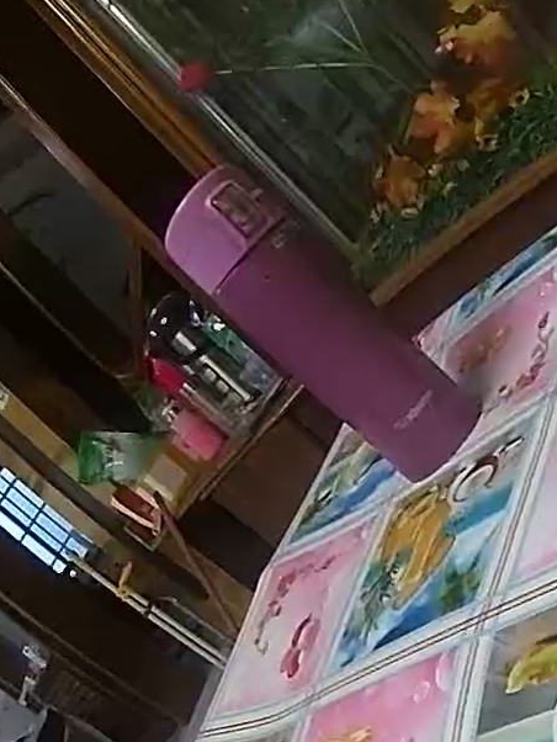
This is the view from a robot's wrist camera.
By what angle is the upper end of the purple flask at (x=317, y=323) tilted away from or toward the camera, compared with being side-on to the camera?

Toward the camera by 6 degrees

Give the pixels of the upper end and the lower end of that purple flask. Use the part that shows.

(x=190, y=189) and (x=451, y=456)

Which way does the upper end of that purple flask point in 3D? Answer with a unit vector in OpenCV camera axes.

(-0.73, -0.67, -0.11)

